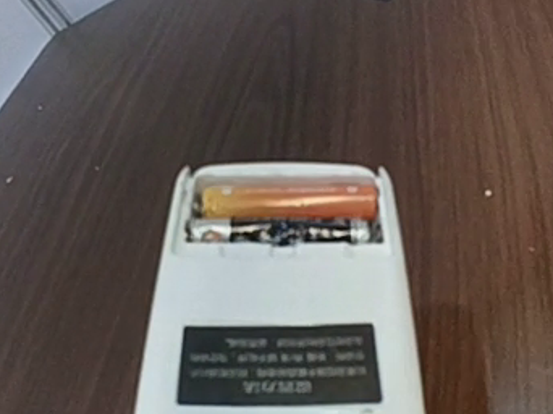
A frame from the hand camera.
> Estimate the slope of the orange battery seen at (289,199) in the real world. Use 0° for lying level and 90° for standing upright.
27°.
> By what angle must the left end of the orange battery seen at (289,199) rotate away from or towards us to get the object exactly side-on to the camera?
0°.
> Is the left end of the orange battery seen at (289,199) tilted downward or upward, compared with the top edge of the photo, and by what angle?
0°.
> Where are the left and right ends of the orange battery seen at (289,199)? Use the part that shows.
(201,199) and (377,199)
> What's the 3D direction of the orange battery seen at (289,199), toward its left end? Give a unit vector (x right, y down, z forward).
[-1.00, 0.00, 0.02]
